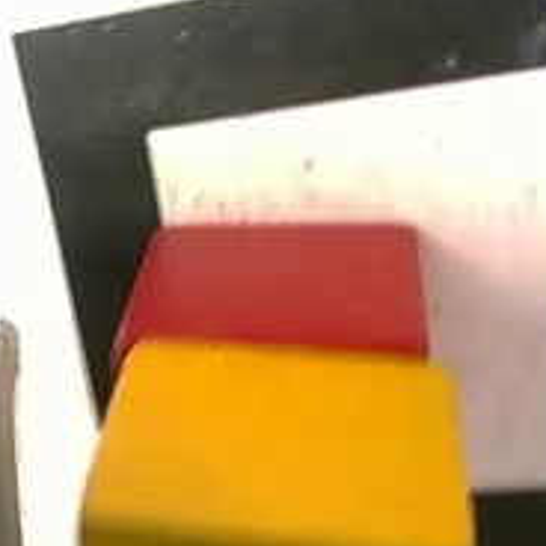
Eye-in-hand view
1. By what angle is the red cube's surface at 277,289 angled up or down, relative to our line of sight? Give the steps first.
Normal (right, down, forward): (-0.01, -0.90, -0.44)
Result: 63° up
